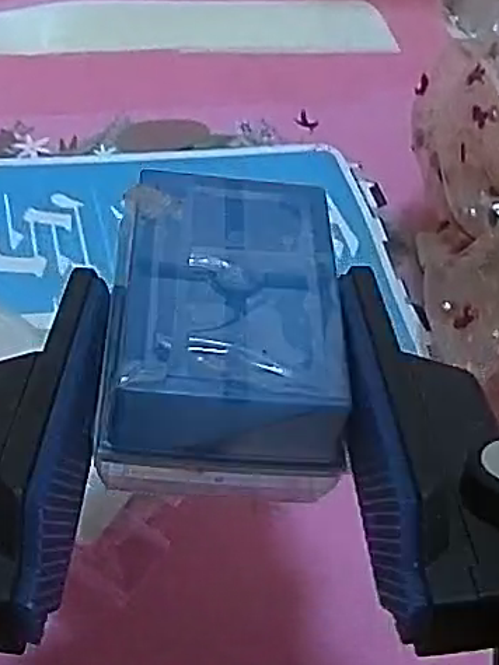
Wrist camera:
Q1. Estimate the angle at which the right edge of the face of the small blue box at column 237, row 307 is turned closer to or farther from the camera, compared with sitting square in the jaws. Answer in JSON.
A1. {"direction": "farther", "degrees": 5}

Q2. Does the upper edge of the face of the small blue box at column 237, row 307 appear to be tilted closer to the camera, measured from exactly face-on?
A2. No

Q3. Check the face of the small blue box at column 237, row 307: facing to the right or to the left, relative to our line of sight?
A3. Right

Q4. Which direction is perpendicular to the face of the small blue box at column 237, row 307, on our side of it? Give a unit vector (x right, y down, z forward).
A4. [0.12, -0.64, -0.76]

